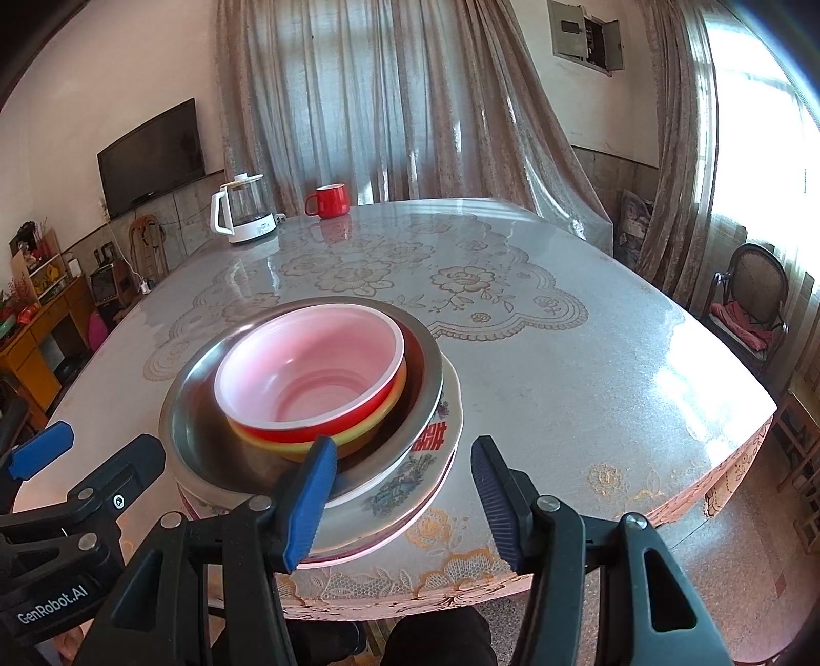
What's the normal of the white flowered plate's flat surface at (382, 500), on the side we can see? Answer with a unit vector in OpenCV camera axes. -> [0.01, -0.83, -0.56]
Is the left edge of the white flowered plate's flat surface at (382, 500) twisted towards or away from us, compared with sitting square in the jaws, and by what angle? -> 0°
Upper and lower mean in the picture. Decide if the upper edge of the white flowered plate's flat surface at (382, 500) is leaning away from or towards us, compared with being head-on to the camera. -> away from us
